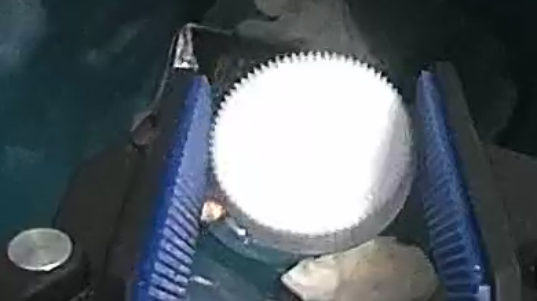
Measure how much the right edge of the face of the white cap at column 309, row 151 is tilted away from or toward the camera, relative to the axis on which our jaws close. 0°
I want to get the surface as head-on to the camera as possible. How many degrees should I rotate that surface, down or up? turn it down by 16°
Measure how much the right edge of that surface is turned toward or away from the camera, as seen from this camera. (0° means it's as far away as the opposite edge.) 0°
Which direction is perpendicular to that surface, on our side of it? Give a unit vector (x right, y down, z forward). x=-0.05, y=-0.27, z=-0.96
